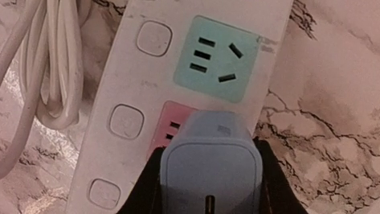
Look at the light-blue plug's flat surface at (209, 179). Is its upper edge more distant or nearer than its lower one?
nearer
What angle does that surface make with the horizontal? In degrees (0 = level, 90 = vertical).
7 degrees
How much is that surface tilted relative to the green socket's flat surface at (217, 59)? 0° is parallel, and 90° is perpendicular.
6 degrees
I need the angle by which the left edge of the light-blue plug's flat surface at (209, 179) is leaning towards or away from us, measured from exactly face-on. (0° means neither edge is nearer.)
away from us by 2 degrees
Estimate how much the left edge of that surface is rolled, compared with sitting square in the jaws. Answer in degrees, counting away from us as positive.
4
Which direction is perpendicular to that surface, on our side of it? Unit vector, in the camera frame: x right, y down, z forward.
(-0.10, 0.14, -0.99)
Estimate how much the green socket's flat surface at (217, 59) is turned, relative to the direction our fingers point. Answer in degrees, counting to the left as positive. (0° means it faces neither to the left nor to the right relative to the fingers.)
-3
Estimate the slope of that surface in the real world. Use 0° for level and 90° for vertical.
1 degree
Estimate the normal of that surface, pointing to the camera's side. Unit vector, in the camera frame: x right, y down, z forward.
(0.01, 0.16, -0.99)
